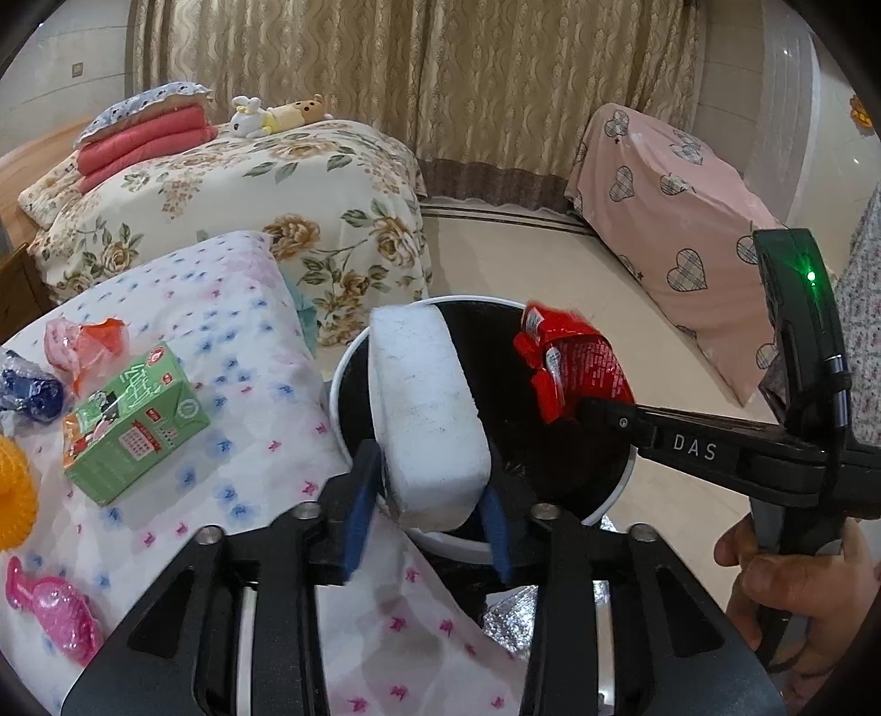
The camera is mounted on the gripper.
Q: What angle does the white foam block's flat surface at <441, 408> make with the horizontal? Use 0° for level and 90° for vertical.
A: 3 degrees
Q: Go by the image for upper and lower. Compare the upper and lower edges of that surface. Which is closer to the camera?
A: lower
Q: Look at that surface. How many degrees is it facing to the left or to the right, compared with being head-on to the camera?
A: 5 degrees right
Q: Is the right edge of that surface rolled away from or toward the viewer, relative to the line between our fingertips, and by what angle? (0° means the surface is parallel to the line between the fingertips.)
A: 1 degree away
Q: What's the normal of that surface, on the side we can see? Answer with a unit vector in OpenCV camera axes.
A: x=0.07, y=-0.70, z=-0.71
